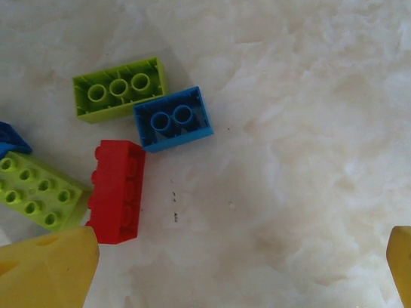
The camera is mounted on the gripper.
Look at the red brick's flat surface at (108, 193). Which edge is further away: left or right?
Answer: the left edge
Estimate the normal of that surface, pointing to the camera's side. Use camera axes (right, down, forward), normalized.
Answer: [-0.16, -0.15, -0.98]
